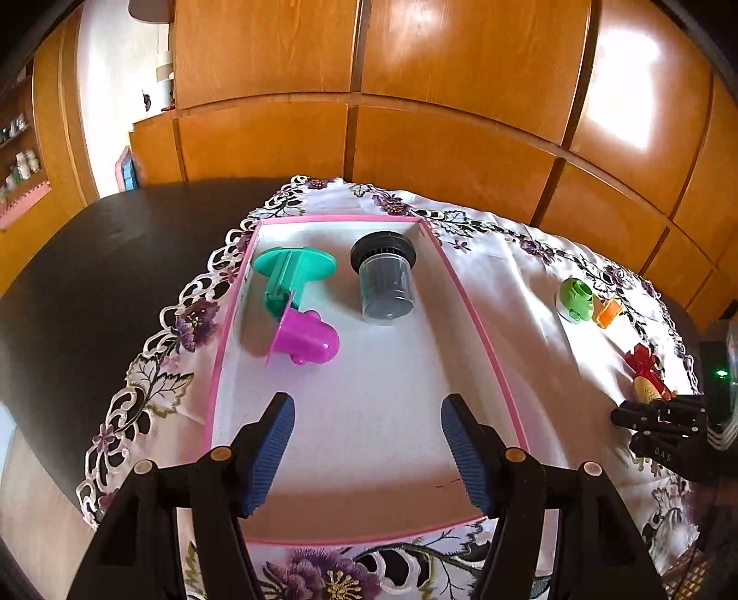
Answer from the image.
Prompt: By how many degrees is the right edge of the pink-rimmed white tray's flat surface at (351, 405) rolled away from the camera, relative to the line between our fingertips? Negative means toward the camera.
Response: 4

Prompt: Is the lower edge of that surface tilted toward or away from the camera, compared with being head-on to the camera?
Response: toward the camera

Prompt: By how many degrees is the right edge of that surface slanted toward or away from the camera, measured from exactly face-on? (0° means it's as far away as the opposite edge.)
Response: away from the camera by 3°

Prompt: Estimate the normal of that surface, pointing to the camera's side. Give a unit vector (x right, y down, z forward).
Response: [0.09, -0.70, -0.70]

